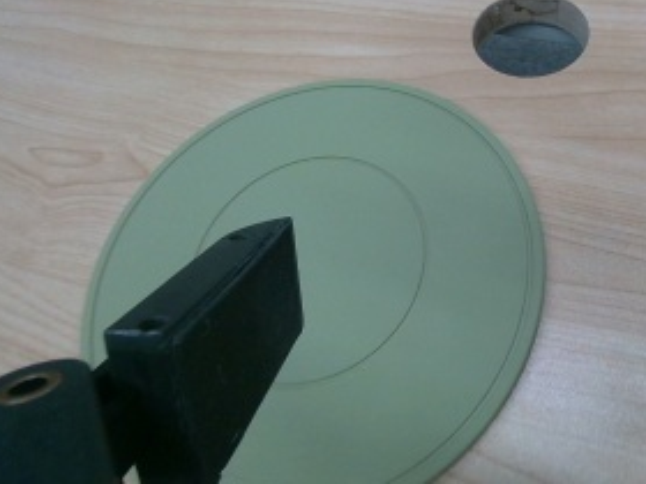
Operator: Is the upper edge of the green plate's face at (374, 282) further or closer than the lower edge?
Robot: further
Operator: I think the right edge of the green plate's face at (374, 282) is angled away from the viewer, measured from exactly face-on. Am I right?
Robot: no
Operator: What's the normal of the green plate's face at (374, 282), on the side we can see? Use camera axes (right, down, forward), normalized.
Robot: [-0.36, -0.38, -0.85]
